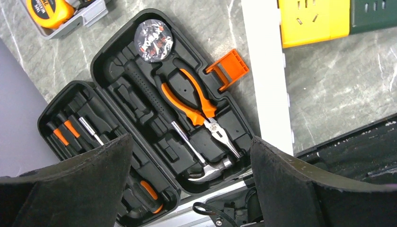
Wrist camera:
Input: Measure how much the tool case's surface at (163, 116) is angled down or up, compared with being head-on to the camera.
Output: 19° down
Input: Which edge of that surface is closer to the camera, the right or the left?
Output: right
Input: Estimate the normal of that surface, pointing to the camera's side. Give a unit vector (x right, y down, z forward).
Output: (-0.21, 0.29, -0.93)
